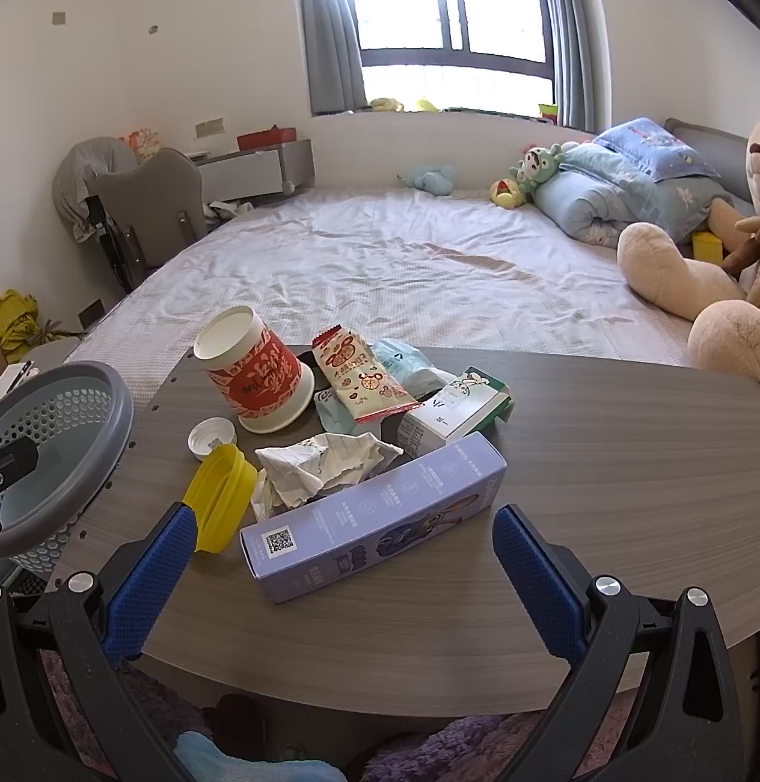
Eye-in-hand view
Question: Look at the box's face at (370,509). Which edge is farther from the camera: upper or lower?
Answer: Upper.

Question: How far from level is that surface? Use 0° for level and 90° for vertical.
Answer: 0 deg.

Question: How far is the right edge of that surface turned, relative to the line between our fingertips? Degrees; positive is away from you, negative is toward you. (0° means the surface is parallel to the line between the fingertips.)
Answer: -5

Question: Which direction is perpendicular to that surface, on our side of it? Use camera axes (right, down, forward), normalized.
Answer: (-0.02, -0.75, -0.66)

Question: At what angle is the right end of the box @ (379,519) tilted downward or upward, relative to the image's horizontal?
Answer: Up by 25 deg.

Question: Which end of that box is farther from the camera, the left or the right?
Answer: Right.

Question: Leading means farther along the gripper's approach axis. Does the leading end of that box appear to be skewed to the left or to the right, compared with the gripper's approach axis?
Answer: Right.

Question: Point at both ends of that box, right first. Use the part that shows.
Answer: (502,457) and (251,571)

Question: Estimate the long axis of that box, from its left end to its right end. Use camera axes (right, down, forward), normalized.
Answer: (0.88, -0.32, 0.35)

